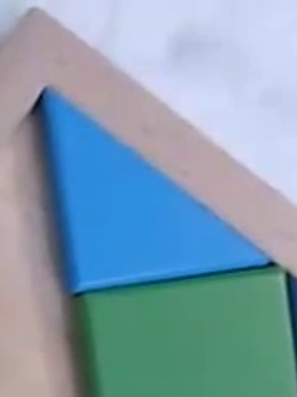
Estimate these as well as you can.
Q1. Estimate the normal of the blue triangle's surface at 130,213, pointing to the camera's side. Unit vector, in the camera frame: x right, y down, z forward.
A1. [0.19, -0.29, -0.94]

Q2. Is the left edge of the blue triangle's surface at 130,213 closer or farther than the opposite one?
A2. closer

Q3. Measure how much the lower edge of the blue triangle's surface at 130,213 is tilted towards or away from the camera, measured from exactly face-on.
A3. 16° towards

